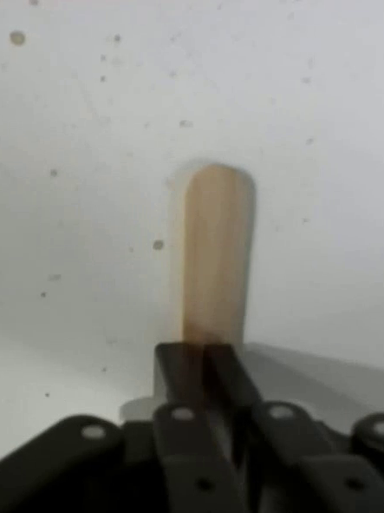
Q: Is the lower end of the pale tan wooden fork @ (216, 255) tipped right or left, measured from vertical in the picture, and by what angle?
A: Left by 3 degrees
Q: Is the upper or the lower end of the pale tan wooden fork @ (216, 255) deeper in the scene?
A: The lower end
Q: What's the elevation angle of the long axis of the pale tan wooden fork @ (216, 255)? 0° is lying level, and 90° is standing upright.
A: 2 degrees
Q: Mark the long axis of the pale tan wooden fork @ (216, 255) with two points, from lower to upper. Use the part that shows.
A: (211, 344) and (221, 164)
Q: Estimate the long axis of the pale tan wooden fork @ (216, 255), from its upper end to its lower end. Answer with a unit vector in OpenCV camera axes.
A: [-0.03, 0.95, 0.32]
